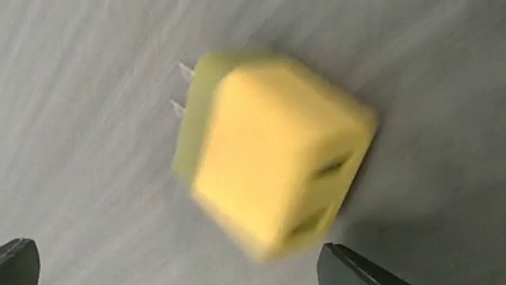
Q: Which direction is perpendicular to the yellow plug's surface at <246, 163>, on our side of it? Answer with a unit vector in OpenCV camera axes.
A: x=-0.64, y=0.20, z=-0.74
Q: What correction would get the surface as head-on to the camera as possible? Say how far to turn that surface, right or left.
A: turn it right by 42 deg
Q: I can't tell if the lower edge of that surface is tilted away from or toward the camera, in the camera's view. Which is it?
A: away from the camera
